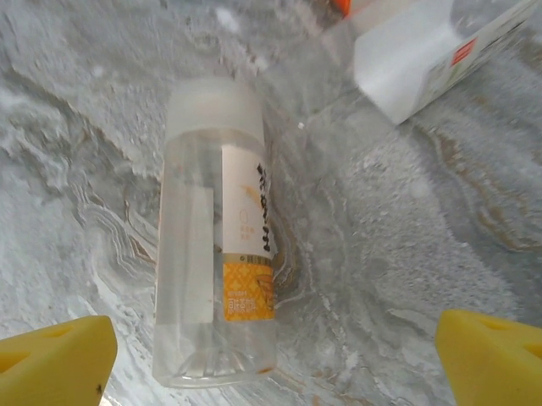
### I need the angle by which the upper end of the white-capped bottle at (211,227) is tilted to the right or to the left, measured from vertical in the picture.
right by 1°

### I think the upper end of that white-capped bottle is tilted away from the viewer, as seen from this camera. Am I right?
yes

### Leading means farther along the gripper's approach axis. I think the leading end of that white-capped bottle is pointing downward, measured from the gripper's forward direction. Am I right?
no

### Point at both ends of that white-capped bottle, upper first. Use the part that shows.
(213,78) and (209,386)

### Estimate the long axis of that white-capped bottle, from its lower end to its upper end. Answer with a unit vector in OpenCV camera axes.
(-0.05, -0.93, 0.37)

